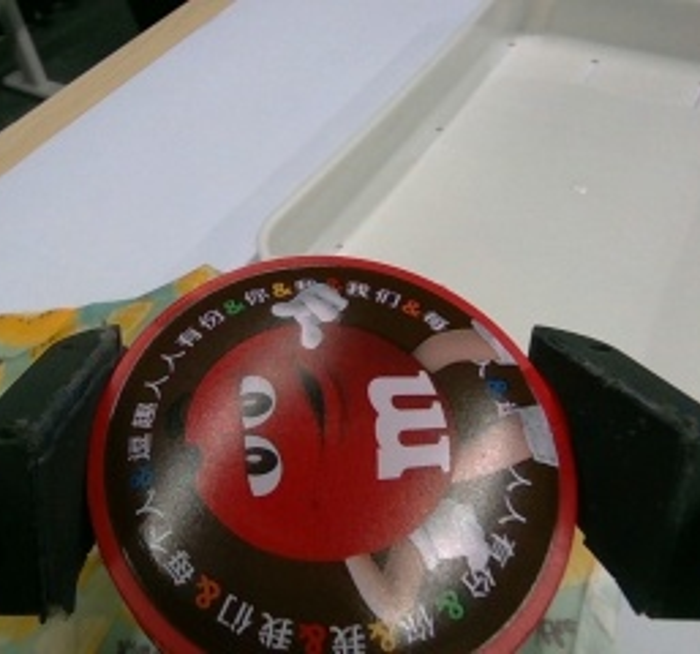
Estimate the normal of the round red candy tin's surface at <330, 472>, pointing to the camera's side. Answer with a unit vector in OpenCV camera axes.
x=0.11, y=-0.48, z=-0.87
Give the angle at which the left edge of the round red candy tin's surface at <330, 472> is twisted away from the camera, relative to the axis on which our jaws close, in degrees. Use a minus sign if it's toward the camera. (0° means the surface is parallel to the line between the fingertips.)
0
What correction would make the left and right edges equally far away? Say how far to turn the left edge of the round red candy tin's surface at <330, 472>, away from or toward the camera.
turn it 5 degrees away from the camera
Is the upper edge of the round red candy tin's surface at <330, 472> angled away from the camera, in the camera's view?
yes
